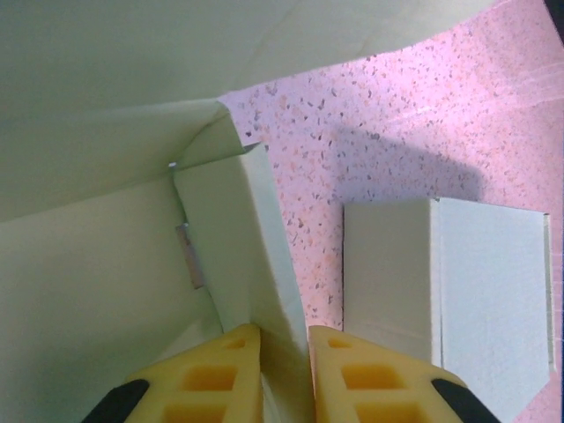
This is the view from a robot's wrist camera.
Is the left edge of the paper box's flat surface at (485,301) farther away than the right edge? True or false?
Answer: false
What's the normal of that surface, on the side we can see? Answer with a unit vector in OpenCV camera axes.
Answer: x=0.64, y=-0.05, z=-0.77
